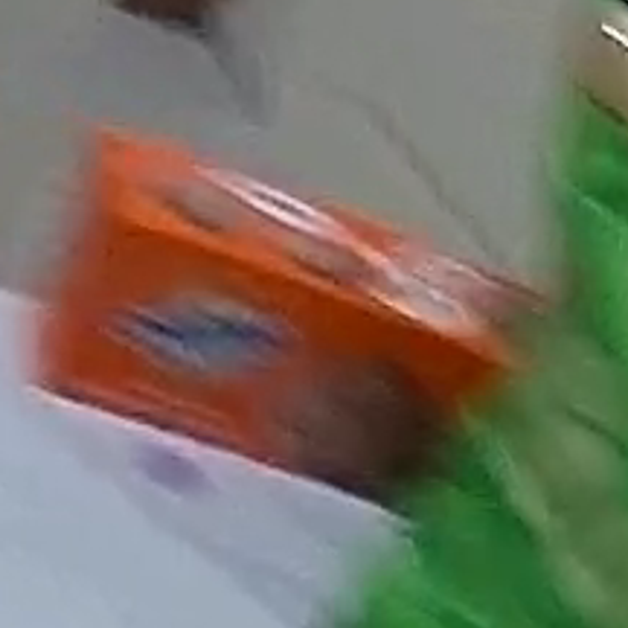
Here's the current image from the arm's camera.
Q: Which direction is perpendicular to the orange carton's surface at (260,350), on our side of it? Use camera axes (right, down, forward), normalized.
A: x=0.09, y=0.52, z=-0.85
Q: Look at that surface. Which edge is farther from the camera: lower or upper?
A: Lower.
